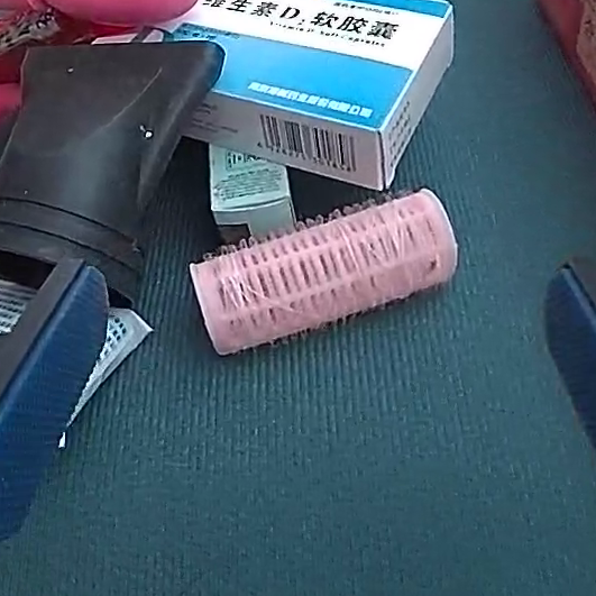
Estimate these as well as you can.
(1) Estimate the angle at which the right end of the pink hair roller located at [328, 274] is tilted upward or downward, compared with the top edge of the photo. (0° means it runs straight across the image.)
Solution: Up by 19°
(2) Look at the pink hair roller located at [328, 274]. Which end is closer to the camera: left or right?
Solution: Left
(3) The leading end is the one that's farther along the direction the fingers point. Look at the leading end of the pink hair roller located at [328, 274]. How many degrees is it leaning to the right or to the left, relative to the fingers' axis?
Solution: Right by 73°
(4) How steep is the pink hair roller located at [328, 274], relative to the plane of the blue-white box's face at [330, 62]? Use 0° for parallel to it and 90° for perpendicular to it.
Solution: 1°
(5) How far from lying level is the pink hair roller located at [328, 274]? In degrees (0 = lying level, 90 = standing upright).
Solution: 0°
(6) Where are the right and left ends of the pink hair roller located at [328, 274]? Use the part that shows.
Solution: [453, 229] and [202, 315]
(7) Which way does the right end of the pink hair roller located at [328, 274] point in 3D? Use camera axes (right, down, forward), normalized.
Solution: x=0.94, y=-0.32, z=0.09
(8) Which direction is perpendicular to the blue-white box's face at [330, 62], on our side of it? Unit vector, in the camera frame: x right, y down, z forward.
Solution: x=-0.13, y=-0.53, z=-0.84
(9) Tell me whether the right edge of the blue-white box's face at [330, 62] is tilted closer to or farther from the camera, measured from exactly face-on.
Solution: Closer
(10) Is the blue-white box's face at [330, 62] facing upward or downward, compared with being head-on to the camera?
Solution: Up
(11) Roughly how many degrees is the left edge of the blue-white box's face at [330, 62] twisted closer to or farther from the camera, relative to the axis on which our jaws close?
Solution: Farther by 6°
